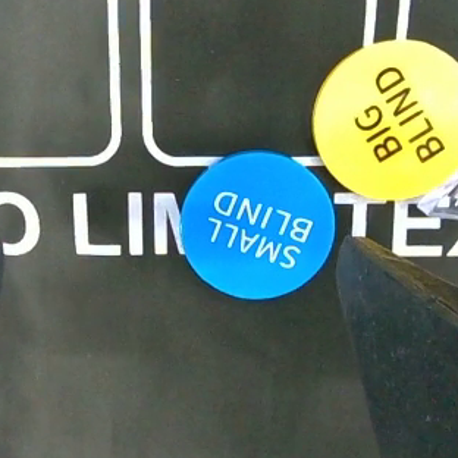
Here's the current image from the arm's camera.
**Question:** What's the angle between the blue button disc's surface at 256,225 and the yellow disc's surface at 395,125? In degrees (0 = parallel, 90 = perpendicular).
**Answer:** 2°

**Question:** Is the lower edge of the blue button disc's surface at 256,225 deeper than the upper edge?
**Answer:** yes

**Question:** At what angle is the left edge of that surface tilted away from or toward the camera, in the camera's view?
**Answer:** 6° toward the camera

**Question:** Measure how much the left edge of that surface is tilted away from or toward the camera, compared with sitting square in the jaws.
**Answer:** 1° away from the camera

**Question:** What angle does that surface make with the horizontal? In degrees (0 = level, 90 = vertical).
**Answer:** 1°

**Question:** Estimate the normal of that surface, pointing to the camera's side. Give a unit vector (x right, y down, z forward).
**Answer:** (0.06, 0.32, -0.95)

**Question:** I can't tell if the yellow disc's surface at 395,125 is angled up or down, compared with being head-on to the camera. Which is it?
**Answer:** down

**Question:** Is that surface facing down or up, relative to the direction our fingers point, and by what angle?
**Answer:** 37° up

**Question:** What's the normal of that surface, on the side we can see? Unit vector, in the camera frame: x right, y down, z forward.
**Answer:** (0.02, 0.31, -0.95)

